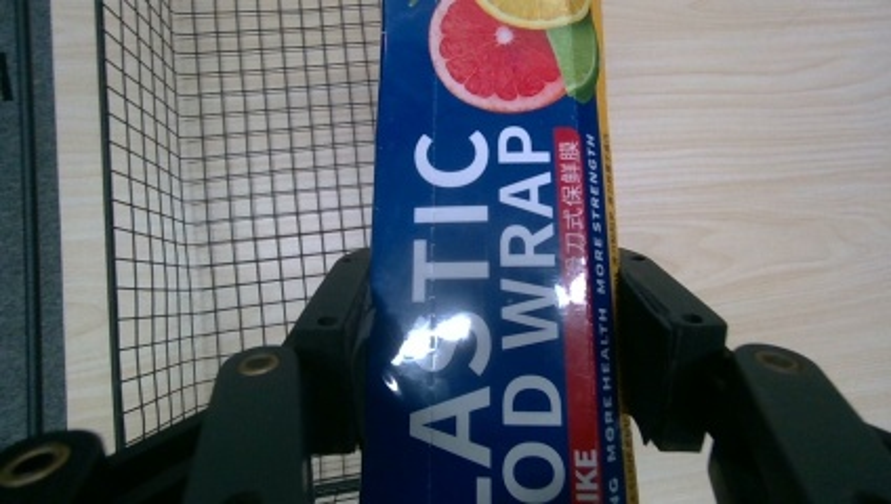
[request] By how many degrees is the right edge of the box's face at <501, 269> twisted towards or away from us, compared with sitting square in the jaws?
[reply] 3 deg towards
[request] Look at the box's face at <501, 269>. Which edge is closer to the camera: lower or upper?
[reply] lower
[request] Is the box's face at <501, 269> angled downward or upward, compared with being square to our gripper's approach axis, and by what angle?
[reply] 30 deg up
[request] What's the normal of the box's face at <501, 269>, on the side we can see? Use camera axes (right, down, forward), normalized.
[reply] (-0.05, -0.22, -0.97)
